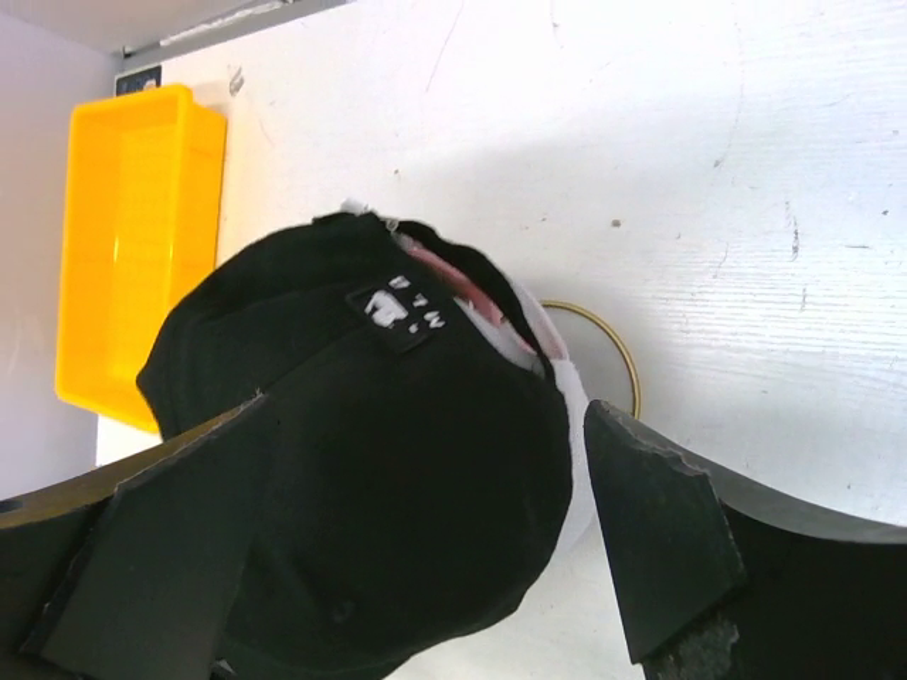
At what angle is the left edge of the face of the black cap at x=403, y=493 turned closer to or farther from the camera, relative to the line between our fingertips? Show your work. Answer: Normal (right, down, forward): (0.17, -0.05, -0.98)
Line between the fingertips: (1.00, 0.01, 0.00)
Result: 10 degrees closer
